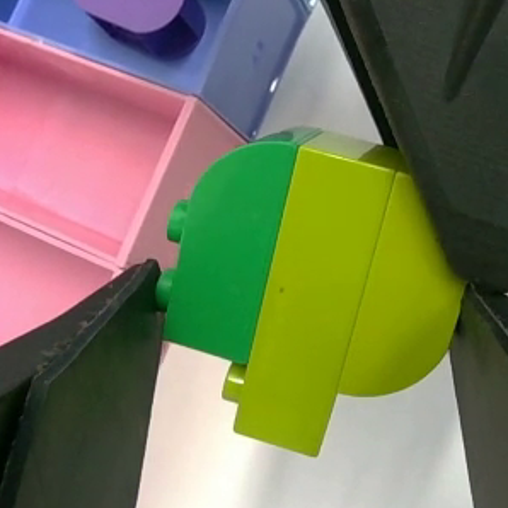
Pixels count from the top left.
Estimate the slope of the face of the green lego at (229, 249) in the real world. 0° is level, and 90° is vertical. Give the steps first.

Normal (right, down, forward): x=-0.31, y=0.20, z=-0.93
Up: x=-0.29, y=-0.11, z=-0.95
Result: 18°

